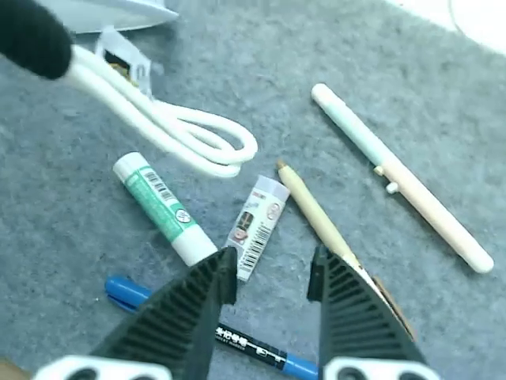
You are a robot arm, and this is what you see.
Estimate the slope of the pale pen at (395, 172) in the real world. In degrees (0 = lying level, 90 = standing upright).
1 degree.
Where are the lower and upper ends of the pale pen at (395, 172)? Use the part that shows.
(489, 271) and (314, 86)
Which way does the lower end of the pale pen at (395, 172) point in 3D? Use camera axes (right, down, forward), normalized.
[0.62, 0.75, -0.23]
